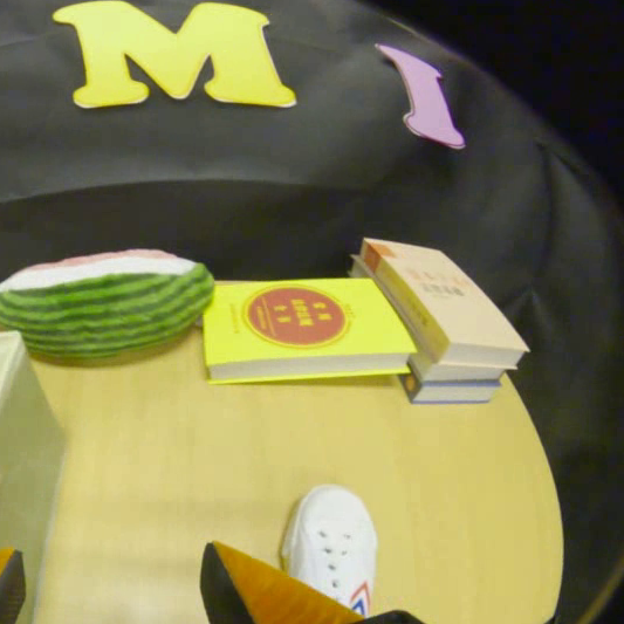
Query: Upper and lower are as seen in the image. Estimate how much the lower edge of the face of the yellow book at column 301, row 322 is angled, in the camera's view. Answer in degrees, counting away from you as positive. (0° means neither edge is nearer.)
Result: -50
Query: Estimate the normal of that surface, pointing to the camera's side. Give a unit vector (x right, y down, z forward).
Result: (0.06, -0.79, -0.61)
